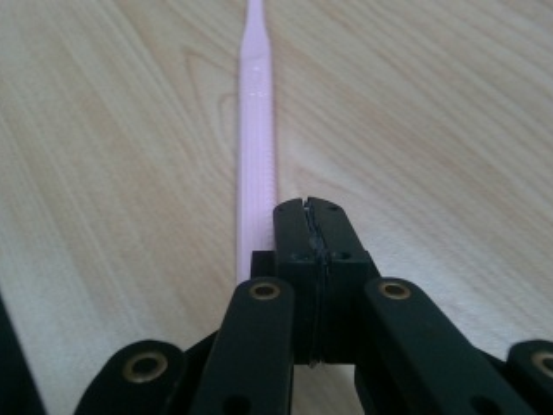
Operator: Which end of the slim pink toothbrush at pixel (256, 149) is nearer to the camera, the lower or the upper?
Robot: Lower.
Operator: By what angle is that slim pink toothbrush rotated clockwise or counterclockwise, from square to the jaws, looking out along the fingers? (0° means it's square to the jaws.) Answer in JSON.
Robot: {"direction": "counterclockwise", "degrees": 1}
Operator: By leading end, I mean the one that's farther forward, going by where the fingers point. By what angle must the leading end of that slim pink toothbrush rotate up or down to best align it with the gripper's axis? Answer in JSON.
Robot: {"turn": "down", "degrees": 49}
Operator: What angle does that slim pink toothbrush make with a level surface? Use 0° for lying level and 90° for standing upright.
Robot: 1°.
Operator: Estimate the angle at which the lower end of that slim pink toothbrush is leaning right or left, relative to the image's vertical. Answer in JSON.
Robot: {"direction": "none", "degrees": 0}
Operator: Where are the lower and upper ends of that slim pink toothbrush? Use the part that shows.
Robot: (255, 282) and (256, 0)
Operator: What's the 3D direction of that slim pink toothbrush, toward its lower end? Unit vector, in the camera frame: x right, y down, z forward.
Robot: [0.02, 0.92, -0.40]
